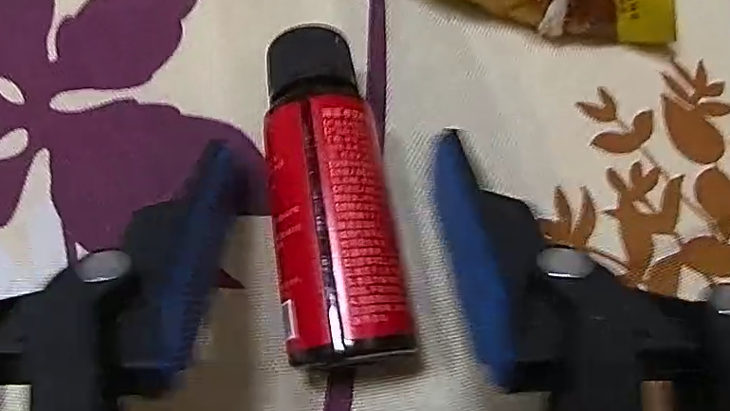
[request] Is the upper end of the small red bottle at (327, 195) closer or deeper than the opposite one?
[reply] Deeper.
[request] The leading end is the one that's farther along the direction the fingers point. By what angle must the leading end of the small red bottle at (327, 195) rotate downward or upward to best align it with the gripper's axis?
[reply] Turn it 33 deg downward.
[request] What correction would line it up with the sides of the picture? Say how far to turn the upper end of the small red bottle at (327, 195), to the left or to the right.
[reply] Turn it 10 deg to the right.
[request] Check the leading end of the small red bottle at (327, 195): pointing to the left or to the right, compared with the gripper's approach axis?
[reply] To the left.
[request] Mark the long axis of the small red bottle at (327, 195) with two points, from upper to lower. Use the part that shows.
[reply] (299, 26) and (357, 363)
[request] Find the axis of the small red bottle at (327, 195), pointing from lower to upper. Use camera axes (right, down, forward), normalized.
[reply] x=-0.19, y=-0.91, z=0.36
